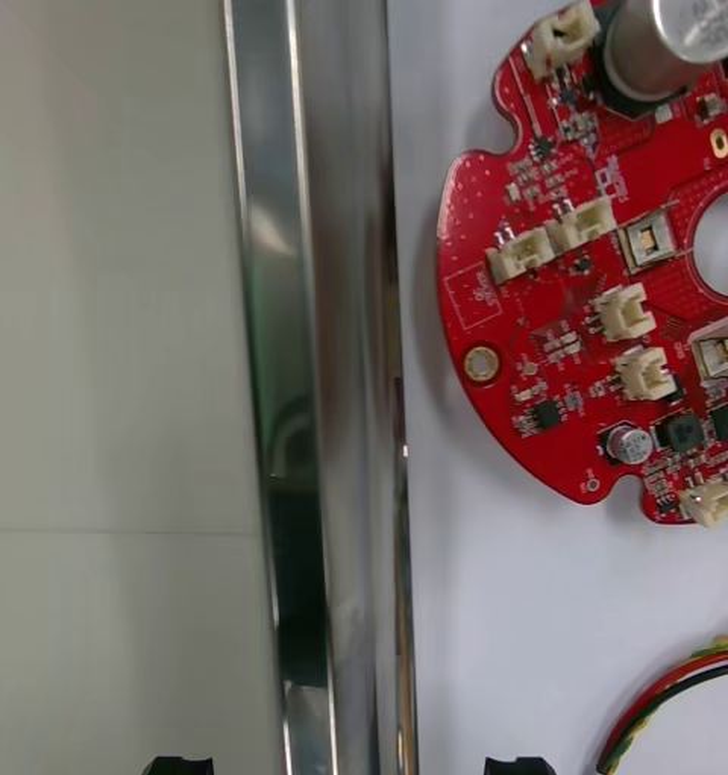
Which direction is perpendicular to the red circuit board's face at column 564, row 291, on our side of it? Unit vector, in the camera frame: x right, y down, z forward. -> x=0.06, y=0.06, z=-1.00
